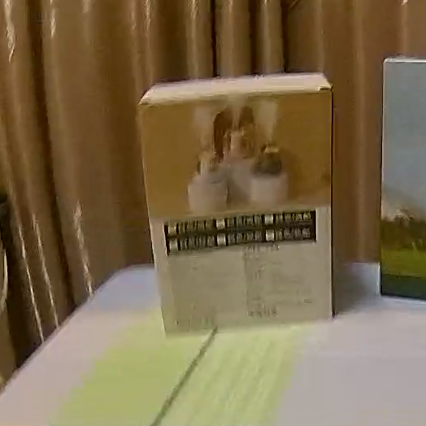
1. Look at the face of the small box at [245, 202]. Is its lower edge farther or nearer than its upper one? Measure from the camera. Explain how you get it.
Normal (right, down, forward): x=-0.06, y=0.24, z=-0.97
Result: farther
